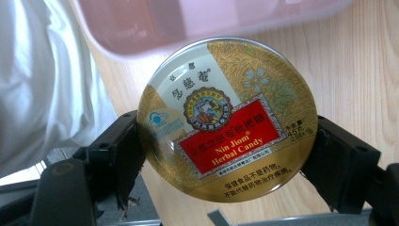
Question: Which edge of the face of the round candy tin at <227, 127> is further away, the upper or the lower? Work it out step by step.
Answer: Normal (right, down, forward): (-0.07, 0.30, -0.95)
Result: lower

